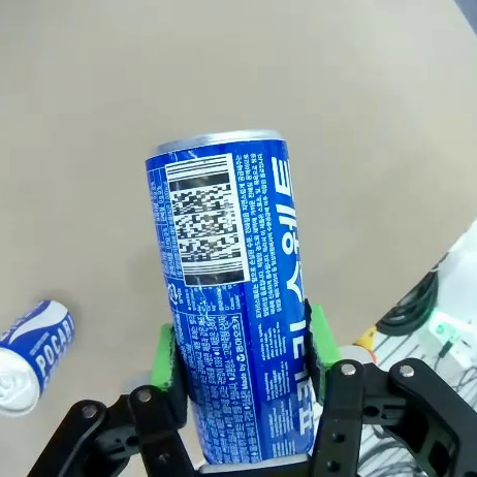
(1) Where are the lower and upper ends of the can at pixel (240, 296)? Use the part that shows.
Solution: (261, 461) and (219, 133)
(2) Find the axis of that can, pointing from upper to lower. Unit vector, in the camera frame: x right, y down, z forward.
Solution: [0.13, 0.99, 0.07]
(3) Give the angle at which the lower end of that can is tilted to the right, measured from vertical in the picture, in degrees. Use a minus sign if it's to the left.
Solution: 7
